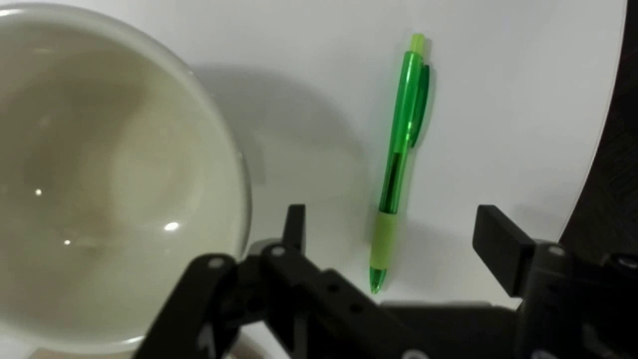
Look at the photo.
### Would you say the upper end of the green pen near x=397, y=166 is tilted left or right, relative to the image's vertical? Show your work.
Ends: upper x=423, y=34; lower x=372, y=292
Result: Right

